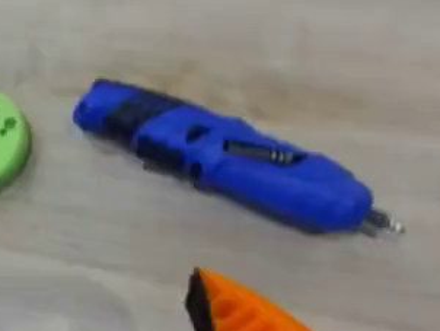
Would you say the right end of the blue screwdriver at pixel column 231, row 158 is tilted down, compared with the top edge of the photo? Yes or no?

yes

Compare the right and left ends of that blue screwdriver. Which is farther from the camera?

the left end

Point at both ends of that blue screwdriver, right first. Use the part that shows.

column 401, row 233 and column 82, row 93

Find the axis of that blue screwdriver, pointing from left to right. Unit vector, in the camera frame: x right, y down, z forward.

x=0.89, y=0.43, z=-0.14

